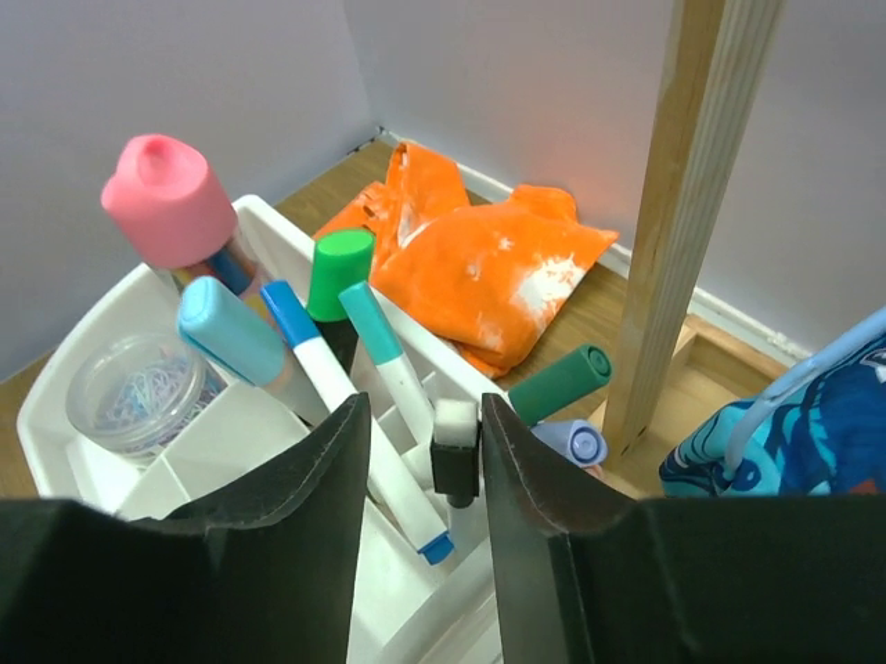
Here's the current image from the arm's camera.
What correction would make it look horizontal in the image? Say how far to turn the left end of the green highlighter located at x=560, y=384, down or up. Turn it up by 29 deg
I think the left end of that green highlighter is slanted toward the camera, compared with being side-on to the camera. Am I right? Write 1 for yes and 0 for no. 0
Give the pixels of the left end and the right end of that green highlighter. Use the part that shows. x=514, y=410 and x=607, y=358
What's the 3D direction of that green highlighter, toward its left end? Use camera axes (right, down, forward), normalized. [-0.64, 0.48, 0.60]
